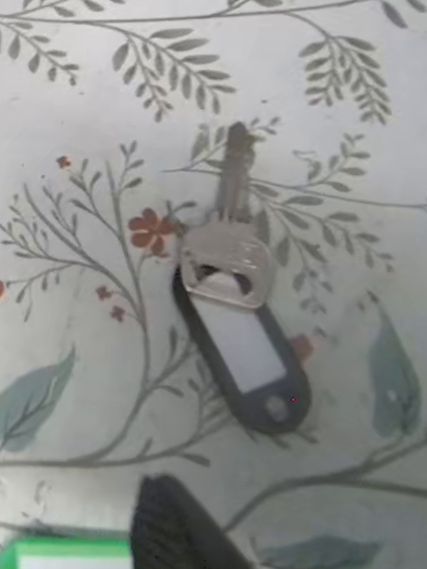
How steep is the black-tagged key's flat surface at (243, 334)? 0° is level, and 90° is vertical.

4°

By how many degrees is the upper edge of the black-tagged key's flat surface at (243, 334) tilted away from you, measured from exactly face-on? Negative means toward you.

4

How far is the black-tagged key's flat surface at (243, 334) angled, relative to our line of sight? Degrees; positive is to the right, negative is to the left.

16

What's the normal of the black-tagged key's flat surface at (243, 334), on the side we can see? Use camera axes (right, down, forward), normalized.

x=0.24, y=-0.13, z=-0.96

